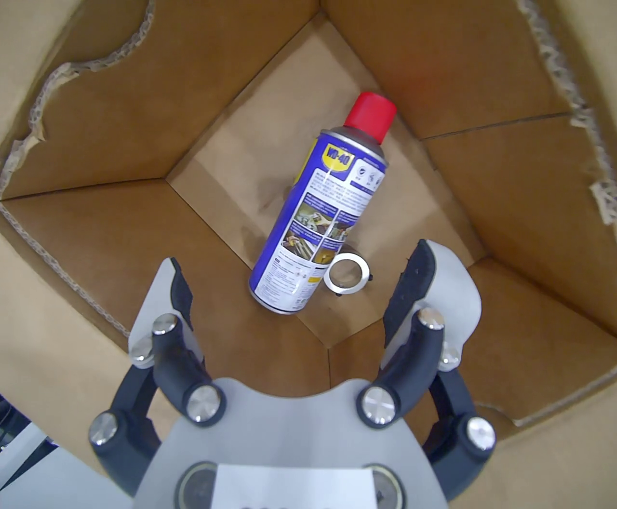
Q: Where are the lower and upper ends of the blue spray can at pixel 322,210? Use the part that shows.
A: 265,308 and 386,98
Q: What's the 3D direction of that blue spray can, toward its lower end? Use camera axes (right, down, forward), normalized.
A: (-0.48, 0.81, 0.33)
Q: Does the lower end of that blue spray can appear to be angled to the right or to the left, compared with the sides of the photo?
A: To the left
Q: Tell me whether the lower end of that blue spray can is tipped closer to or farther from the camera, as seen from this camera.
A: Farther from the camera
